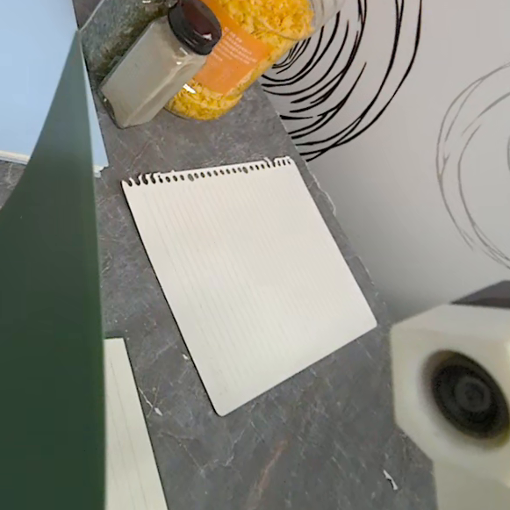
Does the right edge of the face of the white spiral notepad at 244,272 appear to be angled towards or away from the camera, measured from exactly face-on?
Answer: Away.
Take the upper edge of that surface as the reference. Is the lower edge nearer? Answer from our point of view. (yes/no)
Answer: Yes.
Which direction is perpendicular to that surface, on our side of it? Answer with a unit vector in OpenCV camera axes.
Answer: x=0.70, y=-0.42, z=-0.58
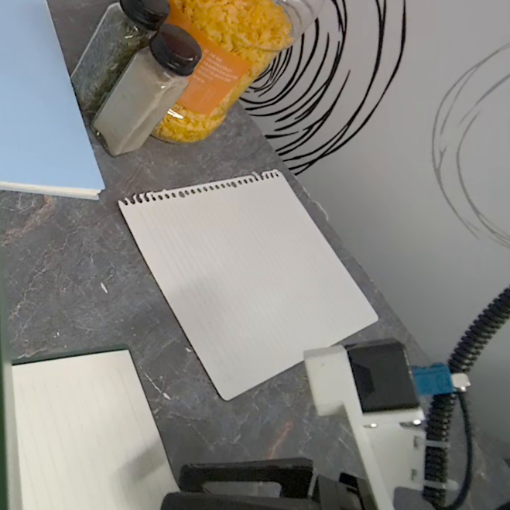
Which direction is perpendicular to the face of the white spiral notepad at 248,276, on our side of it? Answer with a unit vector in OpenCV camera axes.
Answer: x=0.66, y=-0.51, z=-0.55
